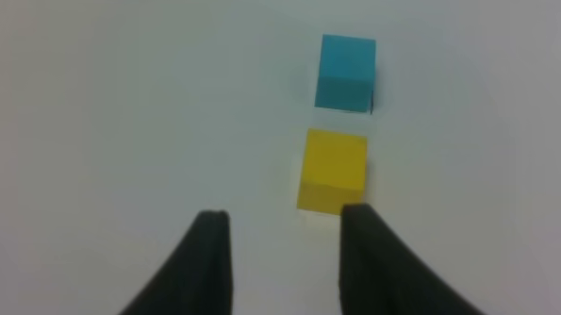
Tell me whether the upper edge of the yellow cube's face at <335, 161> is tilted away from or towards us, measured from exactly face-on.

away from us

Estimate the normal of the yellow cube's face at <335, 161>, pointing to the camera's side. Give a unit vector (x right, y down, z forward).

(0.03, -0.50, -0.86)

